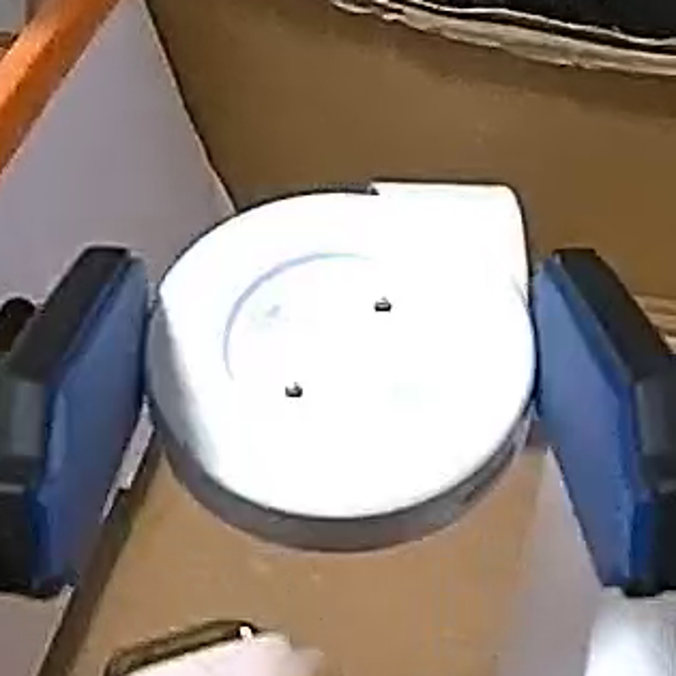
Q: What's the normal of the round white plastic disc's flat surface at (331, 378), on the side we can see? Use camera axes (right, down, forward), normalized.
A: [-0.02, -0.54, -0.84]
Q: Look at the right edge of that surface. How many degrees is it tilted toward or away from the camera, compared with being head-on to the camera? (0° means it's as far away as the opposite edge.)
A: 1° toward.
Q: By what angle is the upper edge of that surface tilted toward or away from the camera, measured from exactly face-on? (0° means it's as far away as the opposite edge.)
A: 31° away.
